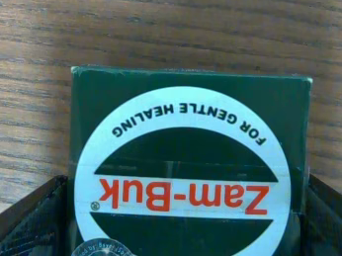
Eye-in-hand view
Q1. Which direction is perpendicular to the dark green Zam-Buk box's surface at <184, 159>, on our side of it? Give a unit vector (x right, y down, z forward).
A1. [-0.01, 0.13, -0.99]

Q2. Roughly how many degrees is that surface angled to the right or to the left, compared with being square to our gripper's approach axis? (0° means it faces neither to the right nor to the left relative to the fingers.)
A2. 0°

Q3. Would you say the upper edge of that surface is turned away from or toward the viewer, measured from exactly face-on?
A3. Toward

